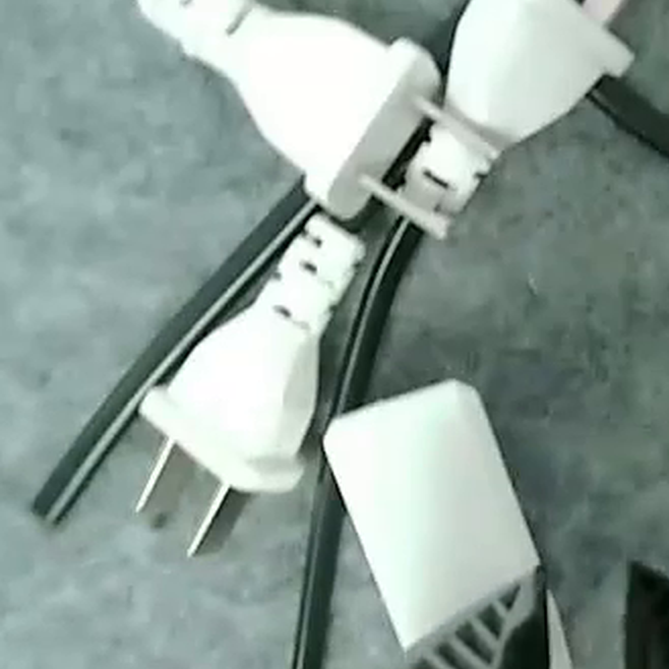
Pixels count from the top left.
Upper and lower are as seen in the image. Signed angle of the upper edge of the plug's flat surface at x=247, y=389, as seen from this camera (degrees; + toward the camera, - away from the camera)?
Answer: 0
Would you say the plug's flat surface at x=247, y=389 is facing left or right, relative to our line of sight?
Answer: left
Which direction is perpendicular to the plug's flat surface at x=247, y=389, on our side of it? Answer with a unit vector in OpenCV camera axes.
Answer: [-0.30, -0.07, -0.95]
